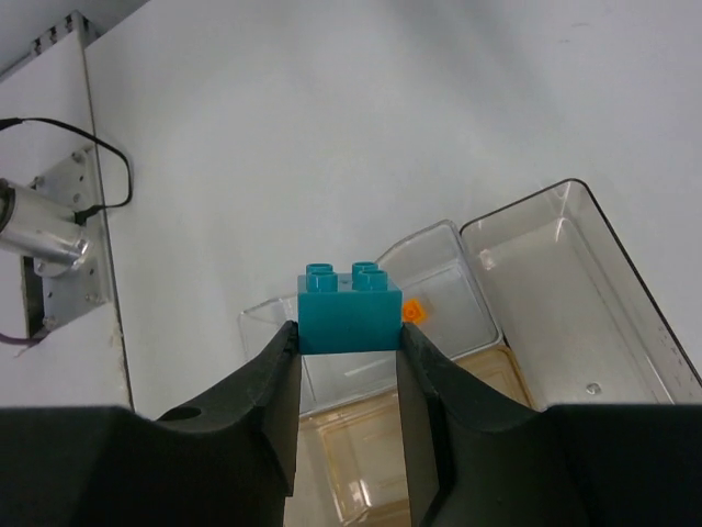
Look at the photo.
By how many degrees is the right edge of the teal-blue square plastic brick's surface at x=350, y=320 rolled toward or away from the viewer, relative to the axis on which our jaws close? away from the viewer by 5 deg
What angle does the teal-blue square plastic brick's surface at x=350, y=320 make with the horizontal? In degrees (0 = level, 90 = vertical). 32 deg
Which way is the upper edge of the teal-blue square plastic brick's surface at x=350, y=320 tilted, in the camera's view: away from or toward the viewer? toward the viewer
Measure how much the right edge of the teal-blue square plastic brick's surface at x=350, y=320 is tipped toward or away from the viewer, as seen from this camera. away from the viewer by 4 deg
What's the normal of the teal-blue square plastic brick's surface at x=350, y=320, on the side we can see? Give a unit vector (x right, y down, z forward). (0.07, 0.07, -0.99)
